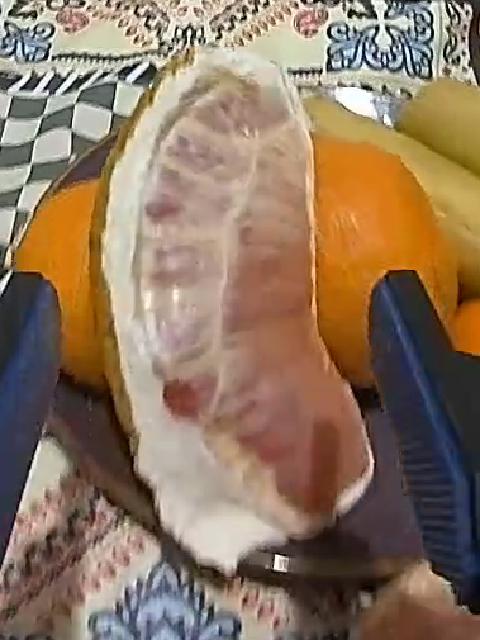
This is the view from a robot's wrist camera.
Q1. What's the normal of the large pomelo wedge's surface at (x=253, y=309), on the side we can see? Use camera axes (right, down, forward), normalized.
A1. (0.48, -0.01, -0.88)

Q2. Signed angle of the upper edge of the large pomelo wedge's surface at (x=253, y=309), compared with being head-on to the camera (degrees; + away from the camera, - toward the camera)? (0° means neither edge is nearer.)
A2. 1

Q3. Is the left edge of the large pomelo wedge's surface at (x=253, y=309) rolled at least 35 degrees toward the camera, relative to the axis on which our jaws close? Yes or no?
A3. no

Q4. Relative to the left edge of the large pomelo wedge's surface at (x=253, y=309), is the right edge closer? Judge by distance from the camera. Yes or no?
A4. no

